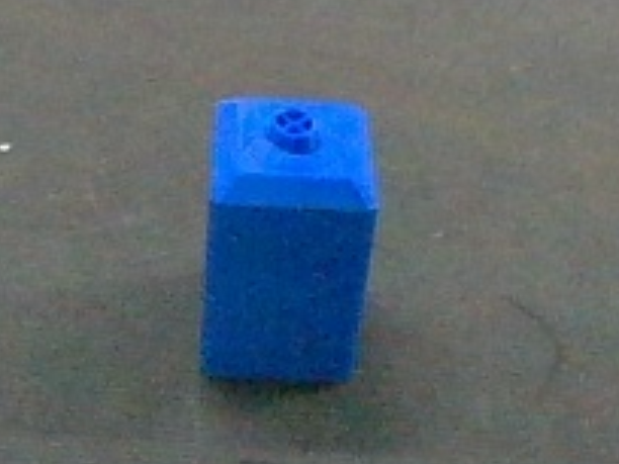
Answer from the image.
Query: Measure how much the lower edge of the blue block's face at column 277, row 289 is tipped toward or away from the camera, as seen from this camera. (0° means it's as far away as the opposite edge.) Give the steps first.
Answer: Normal (right, down, forward): (0.03, 0.65, -0.76)
Result: 43 deg away
